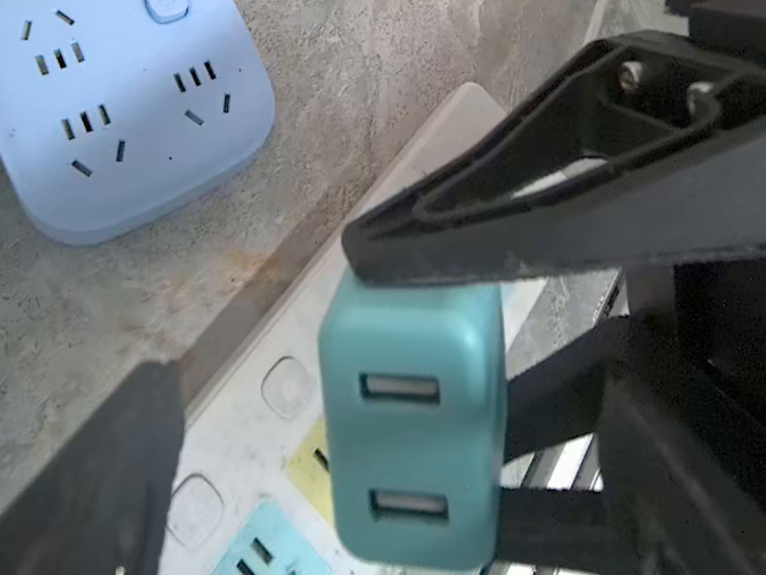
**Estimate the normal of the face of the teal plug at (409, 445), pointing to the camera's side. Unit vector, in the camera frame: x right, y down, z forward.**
[-0.14, 0.51, -0.85]

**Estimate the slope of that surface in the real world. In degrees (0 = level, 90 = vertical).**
47°.

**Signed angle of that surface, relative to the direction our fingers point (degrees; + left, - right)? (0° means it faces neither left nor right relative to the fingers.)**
9

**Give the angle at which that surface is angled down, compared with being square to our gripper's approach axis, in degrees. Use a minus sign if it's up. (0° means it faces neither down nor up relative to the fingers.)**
-17

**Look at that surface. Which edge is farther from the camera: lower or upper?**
Lower.

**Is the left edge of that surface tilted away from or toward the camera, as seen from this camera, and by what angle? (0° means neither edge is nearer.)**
Away by 8°.

